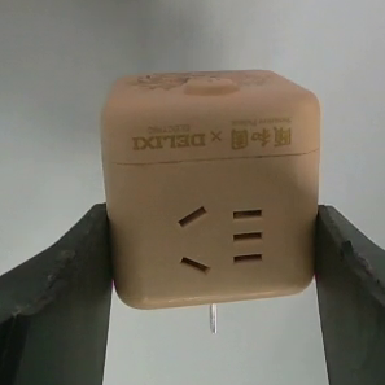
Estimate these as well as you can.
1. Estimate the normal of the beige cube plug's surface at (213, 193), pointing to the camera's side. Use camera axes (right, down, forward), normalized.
[0.07, 0.35, -0.93]
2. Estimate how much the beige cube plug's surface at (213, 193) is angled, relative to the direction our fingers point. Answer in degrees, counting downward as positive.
-35
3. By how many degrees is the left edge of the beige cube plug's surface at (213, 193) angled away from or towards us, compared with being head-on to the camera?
7° towards us.
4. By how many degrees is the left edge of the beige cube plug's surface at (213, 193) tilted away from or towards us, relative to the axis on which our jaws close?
7° towards us.
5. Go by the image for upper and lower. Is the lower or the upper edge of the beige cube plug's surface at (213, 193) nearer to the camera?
The upper edge.
